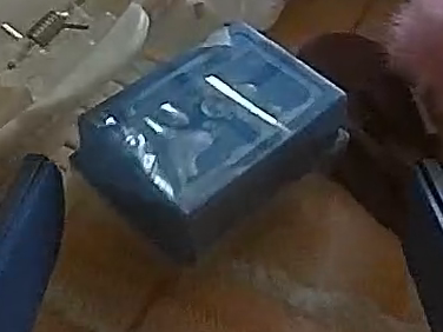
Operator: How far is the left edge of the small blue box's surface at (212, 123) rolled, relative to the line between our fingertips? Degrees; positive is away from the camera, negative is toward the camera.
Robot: -4
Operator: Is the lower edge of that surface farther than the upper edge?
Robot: no
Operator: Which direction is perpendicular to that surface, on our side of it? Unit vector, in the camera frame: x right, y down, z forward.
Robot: [0.07, -0.58, -0.81]
